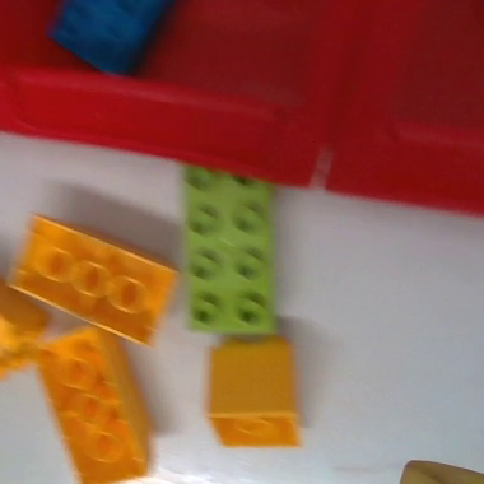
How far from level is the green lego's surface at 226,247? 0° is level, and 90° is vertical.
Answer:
1 deg
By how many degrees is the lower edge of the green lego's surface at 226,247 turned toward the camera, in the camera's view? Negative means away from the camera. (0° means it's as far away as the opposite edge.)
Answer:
-1
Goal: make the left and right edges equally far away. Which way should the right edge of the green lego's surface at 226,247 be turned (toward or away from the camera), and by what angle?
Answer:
turn it 7 deg away from the camera
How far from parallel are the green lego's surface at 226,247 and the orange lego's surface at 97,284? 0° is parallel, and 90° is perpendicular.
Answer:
4 deg
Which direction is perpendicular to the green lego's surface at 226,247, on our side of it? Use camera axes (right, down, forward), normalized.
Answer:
[-0.09, 0.00, -1.00]
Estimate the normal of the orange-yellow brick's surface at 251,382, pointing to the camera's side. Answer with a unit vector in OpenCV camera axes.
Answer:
[-0.18, -0.69, -0.70]
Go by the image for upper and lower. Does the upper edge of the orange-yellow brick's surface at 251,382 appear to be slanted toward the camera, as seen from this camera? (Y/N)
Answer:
N
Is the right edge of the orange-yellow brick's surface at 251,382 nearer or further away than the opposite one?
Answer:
nearer
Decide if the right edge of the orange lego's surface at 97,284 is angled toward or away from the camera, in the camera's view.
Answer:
toward
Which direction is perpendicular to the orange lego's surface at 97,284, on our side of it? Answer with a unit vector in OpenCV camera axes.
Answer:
[-0.16, -0.02, -0.99]
